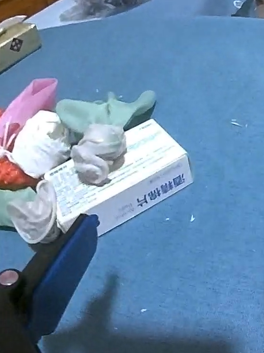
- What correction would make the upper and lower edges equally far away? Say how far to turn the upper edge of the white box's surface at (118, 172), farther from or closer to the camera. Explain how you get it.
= Normal (right, down, forward): [-0.26, -0.64, -0.72]
Result: Turn it 43 degrees closer to the camera.
